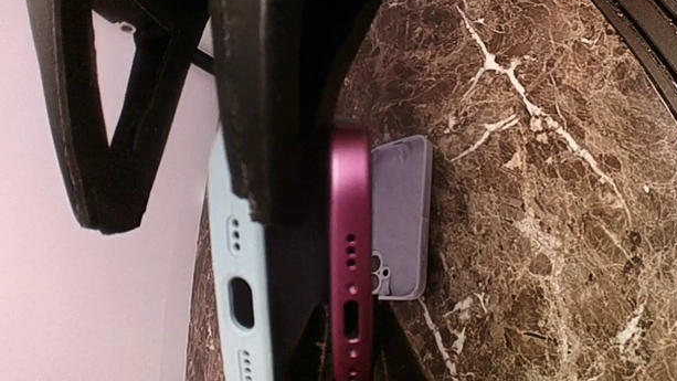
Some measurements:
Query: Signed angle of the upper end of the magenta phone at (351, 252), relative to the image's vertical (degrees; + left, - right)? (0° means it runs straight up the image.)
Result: 0
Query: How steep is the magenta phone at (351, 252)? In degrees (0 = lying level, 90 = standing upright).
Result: 22°
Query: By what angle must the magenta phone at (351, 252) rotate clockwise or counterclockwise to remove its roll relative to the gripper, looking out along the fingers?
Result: turn it counterclockwise by 1°
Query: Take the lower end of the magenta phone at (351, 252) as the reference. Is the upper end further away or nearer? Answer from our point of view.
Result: nearer
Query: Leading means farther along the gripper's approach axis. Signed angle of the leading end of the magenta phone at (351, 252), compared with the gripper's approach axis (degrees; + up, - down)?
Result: 61
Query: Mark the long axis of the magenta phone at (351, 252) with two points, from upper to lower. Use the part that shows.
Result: (350, 124) and (352, 380)
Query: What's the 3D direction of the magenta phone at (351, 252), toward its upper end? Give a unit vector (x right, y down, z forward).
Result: x=-0.01, y=-0.99, z=-0.11
